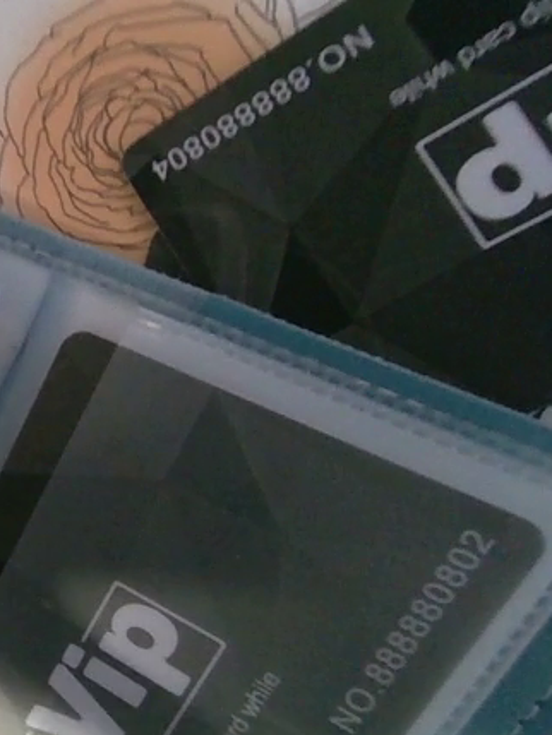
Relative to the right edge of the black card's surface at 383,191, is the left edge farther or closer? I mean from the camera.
closer
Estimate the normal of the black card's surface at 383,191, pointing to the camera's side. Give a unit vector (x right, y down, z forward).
[0.19, 0.09, -0.98]
